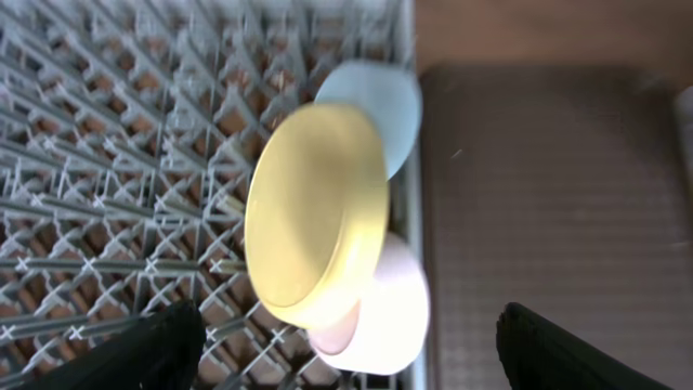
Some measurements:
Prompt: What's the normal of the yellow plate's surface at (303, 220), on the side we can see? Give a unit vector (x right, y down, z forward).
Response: [-0.75, -0.14, -0.65]

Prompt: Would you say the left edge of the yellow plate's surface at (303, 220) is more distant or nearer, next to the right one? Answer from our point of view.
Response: more distant

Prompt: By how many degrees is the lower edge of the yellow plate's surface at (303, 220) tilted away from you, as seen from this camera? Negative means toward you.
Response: -9

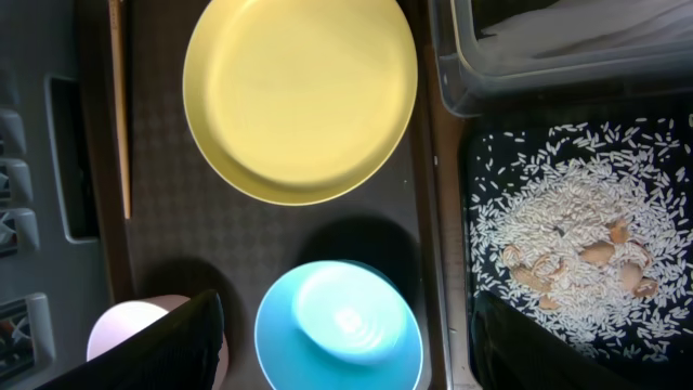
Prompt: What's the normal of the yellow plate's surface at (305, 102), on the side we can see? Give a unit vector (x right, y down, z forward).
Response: [-0.22, 0.09, -0.97]

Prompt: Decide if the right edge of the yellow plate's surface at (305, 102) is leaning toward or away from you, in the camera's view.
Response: toward me

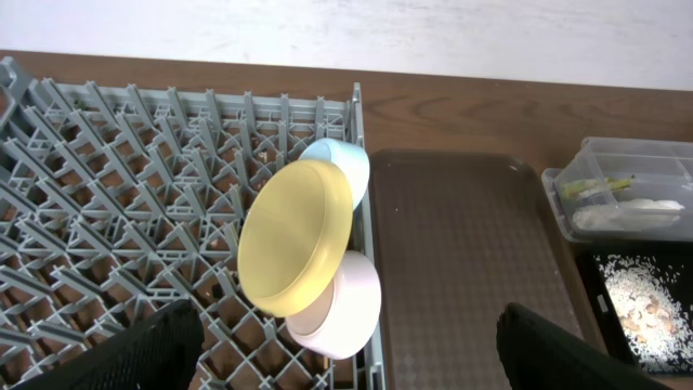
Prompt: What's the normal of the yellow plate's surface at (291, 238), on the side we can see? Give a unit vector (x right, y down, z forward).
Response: [-0.66, -0.34, -0.67]

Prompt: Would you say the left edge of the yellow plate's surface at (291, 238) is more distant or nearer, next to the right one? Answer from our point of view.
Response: more distant

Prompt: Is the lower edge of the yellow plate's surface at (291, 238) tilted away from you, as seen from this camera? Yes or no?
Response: no

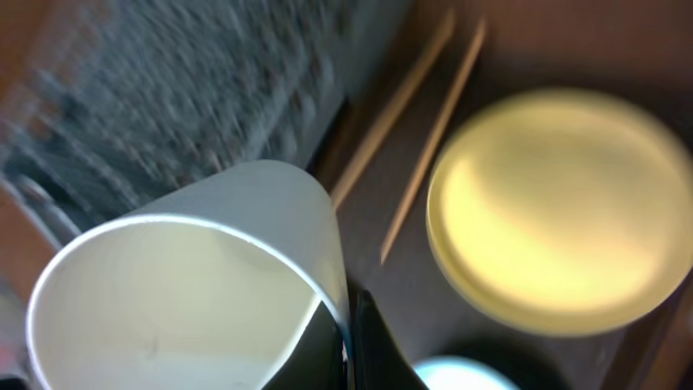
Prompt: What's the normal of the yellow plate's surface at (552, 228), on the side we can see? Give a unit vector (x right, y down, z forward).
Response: [-0.43, -0.23, -0.87]

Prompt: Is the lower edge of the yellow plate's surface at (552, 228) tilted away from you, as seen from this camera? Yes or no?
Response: no

